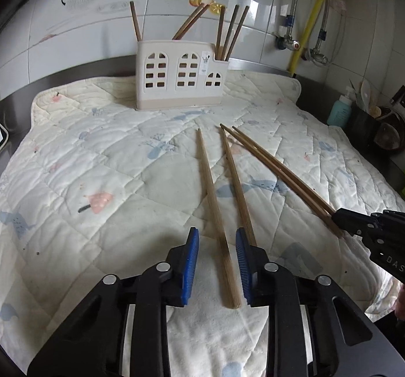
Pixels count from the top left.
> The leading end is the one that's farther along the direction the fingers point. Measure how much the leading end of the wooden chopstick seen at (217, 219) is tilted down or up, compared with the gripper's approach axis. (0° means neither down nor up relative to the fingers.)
up by 31 degrees
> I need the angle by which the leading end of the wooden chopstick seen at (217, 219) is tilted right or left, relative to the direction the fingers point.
left by 12 degrees
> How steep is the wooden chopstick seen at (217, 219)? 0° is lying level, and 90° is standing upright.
1 degree
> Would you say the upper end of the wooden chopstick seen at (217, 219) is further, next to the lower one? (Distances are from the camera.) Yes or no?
yes
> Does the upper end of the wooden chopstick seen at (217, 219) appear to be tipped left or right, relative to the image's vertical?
left
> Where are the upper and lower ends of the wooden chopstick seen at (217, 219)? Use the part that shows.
(198, 128) and (237, 308)
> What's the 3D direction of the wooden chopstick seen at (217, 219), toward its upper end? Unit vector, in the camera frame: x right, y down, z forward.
x=-0.12, y=-0.72, z=0.69
